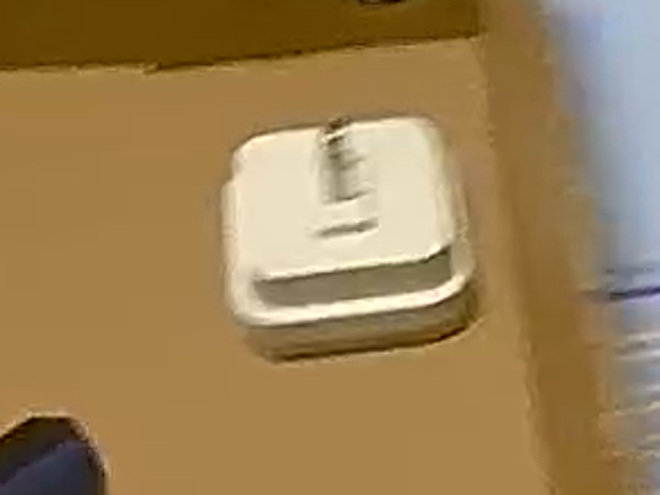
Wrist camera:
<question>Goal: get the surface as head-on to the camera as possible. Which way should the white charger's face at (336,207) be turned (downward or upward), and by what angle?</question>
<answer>turn it down by 34°</answer>
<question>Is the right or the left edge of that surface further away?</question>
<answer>left</answer>
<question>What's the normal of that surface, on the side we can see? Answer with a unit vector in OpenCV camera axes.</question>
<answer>(-0.15, -0.54, -0.83)</answer>
